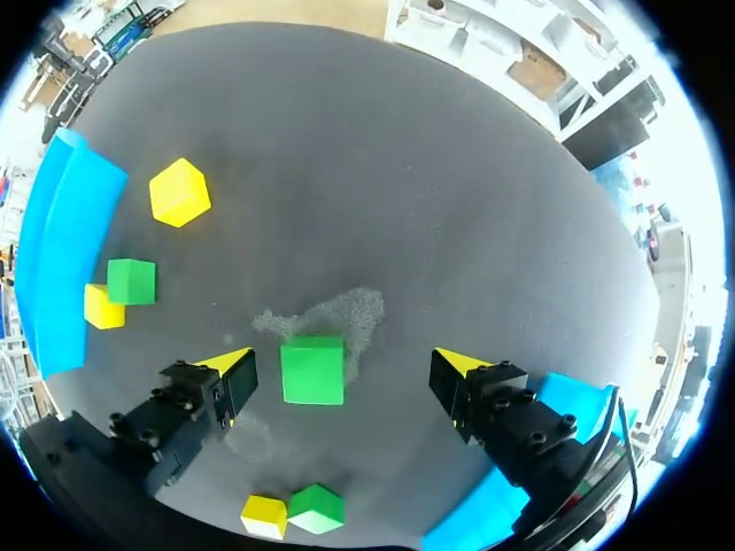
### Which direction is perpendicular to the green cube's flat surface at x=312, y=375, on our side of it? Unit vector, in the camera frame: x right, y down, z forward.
x=0.13, y=-0.11, z=-0.99

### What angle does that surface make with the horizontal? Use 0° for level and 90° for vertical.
5 deg

